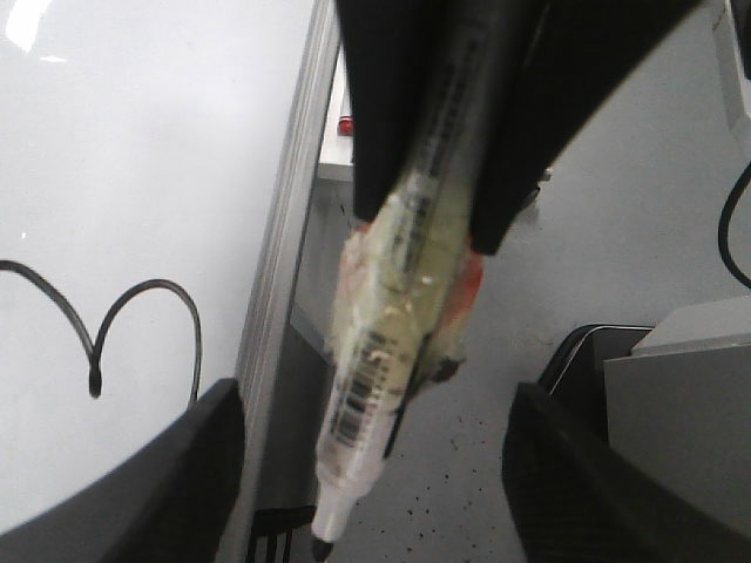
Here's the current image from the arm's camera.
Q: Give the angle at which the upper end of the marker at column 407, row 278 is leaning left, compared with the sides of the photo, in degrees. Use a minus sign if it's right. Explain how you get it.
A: Ends: upper column 491, row 0; lower column 322, row 562
Result: -17
